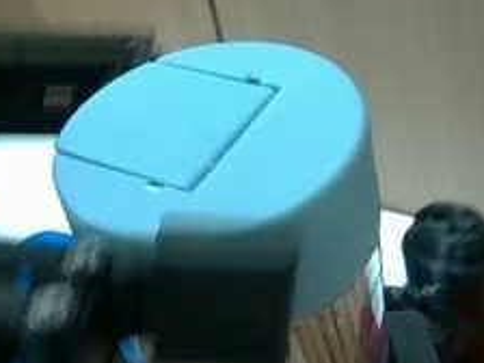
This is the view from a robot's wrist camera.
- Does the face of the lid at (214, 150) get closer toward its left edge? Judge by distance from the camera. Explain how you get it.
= Normal (right, down, forward): [-0.15, -0.75, -0.64]
Result: no
